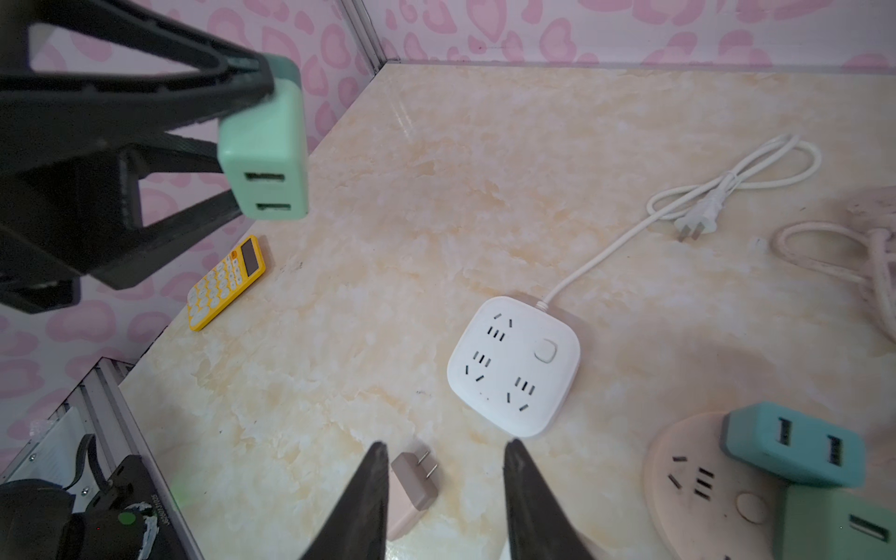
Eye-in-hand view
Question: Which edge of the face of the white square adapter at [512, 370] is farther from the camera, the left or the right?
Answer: left

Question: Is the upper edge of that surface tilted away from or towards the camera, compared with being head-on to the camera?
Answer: away

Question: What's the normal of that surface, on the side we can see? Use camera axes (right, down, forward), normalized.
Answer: [-0.31, -0.48, -0.82]

